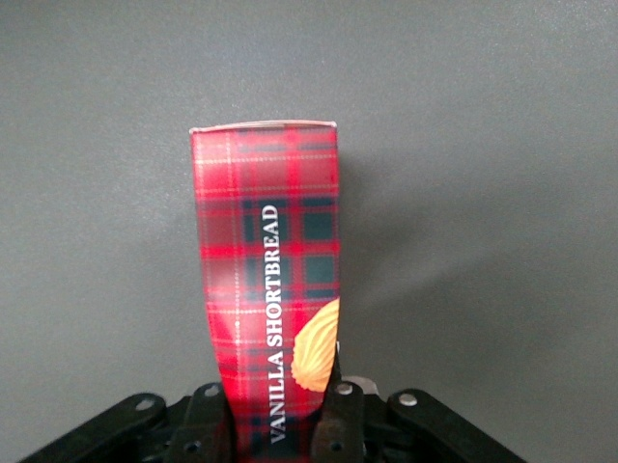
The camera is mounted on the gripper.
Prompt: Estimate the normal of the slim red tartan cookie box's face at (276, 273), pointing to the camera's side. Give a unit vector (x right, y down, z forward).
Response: x=0.01, y=0.13, z=-0.99

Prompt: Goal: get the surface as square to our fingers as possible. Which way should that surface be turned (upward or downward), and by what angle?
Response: turn it 1 degree downward

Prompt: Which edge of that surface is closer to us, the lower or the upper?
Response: the upper edge

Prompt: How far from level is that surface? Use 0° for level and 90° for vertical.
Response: 2 degrees

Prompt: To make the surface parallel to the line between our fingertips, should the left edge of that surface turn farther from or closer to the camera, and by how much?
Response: turn it 1 degree farther from the camera

